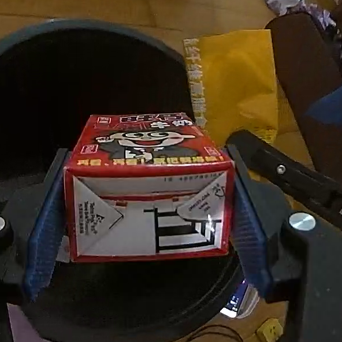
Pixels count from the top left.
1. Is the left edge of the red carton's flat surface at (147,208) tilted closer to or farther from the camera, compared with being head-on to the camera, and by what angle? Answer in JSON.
{"direction": "closer", "degrees": 3}
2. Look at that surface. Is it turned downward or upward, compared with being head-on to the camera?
down
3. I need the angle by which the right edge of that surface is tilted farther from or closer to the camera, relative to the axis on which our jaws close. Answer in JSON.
{"direction": "farther", "degrees": 2}
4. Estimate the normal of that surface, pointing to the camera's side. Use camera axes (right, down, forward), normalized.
x=0.12, y=0.29, z=-0.95
